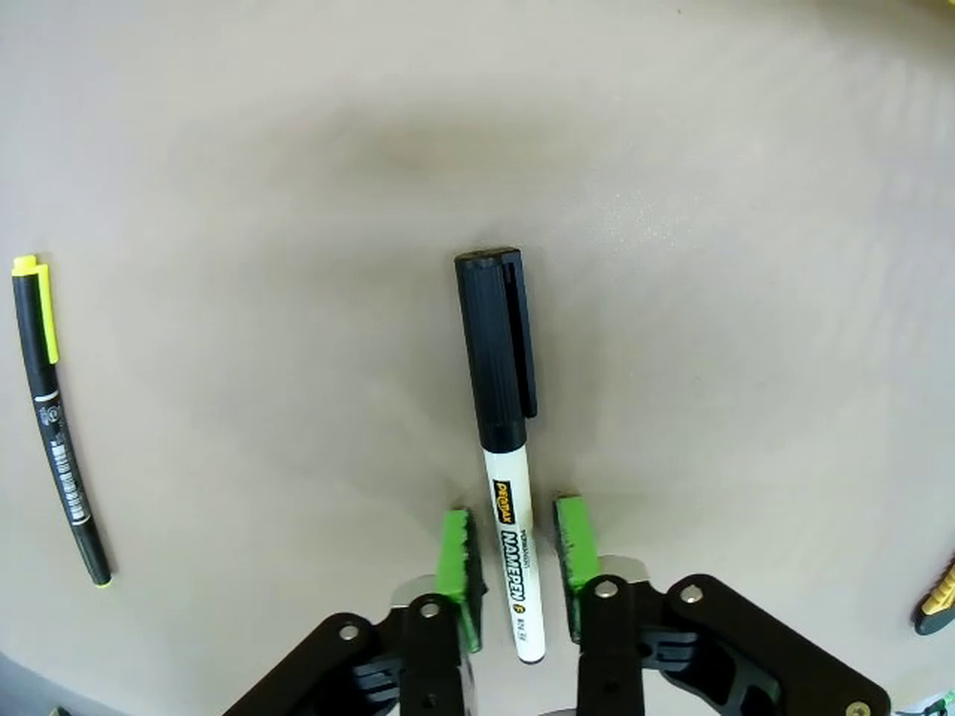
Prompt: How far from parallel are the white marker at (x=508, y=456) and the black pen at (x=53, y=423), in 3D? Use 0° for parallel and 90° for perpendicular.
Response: 11 deg

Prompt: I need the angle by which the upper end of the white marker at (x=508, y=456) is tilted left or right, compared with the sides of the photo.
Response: Left by 6 deg

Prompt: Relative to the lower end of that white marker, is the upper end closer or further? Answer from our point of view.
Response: Closer

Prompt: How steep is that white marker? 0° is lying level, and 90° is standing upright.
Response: 0 deg

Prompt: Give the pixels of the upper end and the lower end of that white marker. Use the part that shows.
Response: (x=486, y=250) and (x=528, y=663)

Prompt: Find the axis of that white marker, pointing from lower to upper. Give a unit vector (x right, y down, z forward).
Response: [-0.11, -0.94, -0.32]

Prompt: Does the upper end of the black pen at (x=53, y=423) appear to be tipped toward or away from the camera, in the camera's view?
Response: Toward the camera

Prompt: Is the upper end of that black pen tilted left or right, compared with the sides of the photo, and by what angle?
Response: Left by 13 deg

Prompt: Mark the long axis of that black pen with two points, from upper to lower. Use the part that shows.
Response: (x=28, y=255) and (x=104, y=586)

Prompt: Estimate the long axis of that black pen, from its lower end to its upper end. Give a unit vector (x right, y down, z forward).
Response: [0.08, -0.94, -0.33]

